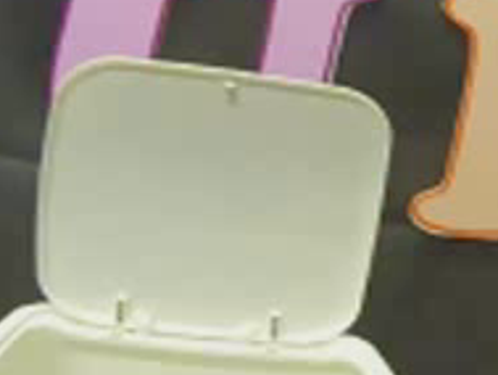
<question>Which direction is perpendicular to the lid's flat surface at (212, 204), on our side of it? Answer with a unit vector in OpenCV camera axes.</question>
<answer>(-0.03, 0.19, -0.98)</answer>
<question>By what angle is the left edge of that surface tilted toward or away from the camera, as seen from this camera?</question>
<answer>Away by 4°.</answer>
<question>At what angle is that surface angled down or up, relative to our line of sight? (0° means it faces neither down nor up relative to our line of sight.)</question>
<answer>Down by 12°.</answer>
